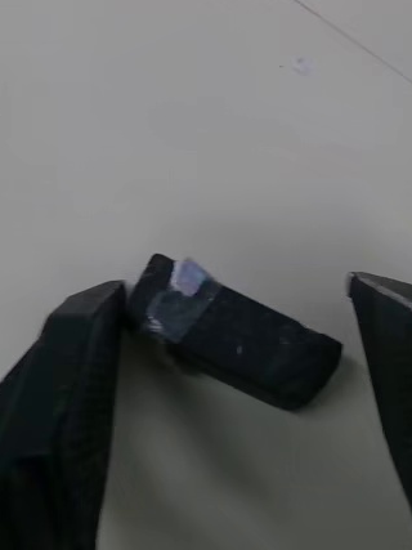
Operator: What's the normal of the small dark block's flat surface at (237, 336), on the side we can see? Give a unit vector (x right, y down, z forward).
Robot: [0.14, -0.28, -0.95]
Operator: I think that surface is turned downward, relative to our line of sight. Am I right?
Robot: no
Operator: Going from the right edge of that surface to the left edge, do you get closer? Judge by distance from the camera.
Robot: yes
